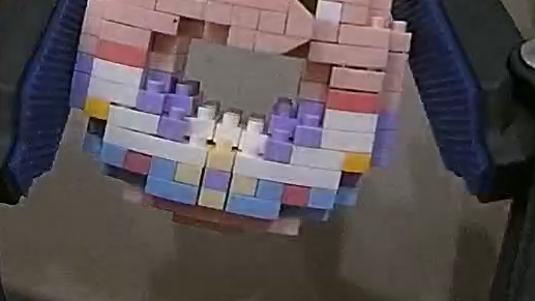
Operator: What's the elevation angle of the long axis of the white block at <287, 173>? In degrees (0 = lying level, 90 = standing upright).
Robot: 14 degrees
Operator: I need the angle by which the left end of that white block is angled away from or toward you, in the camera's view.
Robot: 9 degrees toward me
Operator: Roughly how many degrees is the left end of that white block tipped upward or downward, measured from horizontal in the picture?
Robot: 10 degrees upward
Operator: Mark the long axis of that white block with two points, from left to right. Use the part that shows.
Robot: <234, 163> and <340, 181>
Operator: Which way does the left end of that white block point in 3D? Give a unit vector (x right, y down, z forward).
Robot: x=-0.97, y=-0.20, z=-0.13
